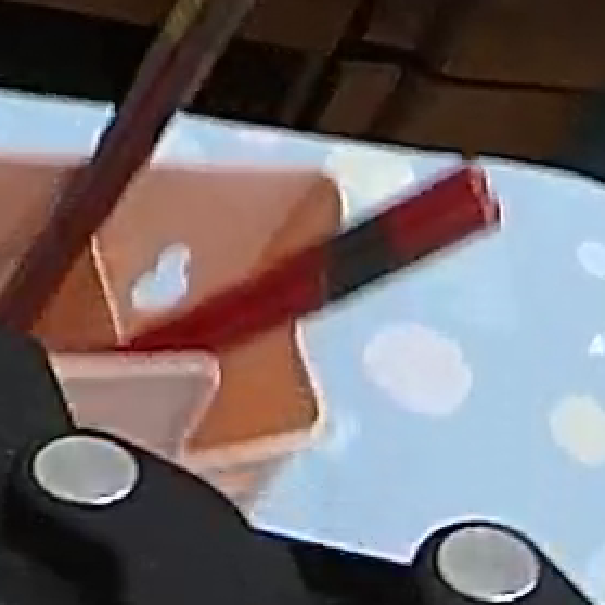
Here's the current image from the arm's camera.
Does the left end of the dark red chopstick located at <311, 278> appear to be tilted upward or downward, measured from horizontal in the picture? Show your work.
Ends: left <126, 358>; right <492, 189>
Result: Down
